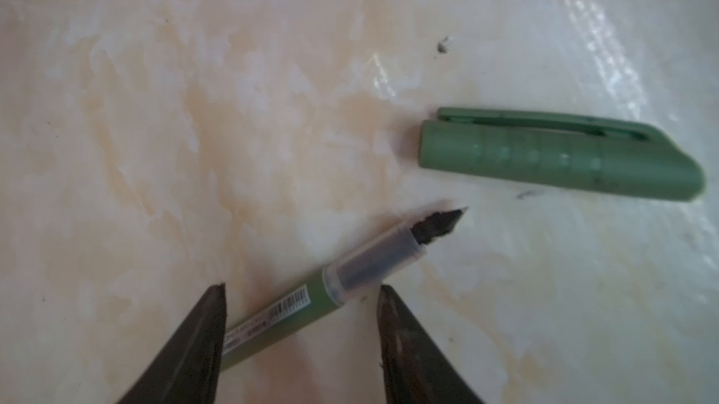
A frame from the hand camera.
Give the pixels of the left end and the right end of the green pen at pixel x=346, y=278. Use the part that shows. x=217, y=355 and x=465, y=206
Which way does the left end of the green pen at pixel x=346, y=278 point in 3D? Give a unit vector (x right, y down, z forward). x=-0.83, y=0.52, z=0.21
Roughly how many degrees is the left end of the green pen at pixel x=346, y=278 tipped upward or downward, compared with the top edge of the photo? Down by 31 degrees
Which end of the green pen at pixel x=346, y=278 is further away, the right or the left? Left
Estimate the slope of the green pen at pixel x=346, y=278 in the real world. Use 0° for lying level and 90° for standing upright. 2 degrees
